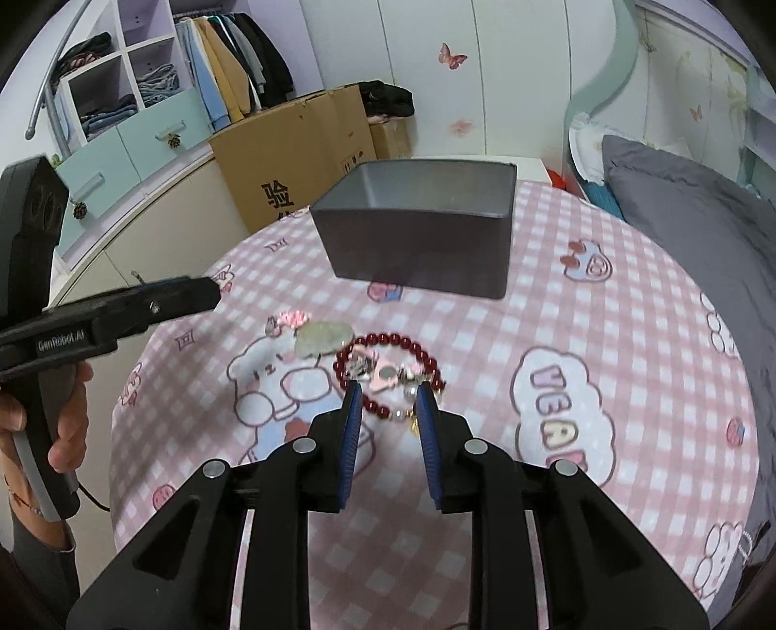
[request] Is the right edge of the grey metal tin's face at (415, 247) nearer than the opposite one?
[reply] yes
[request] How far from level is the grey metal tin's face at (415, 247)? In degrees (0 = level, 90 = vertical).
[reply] 90°
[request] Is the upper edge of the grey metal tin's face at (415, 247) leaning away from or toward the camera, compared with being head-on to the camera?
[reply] toward the camera
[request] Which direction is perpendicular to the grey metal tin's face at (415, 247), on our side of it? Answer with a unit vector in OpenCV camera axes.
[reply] (-0.37, 0.73, -0.58)
